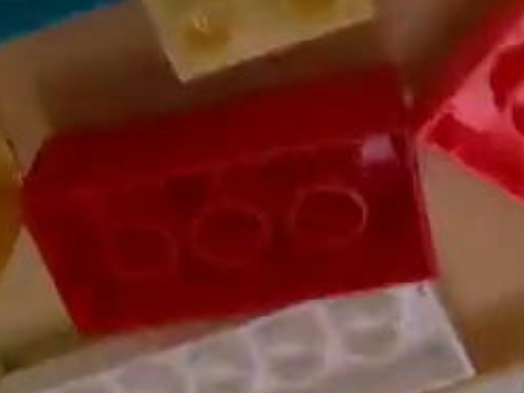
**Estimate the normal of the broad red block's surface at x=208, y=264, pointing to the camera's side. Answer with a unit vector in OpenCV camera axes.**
(0.02, 0.60, -0.80)

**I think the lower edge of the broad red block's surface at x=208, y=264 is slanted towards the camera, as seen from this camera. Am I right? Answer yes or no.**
No.

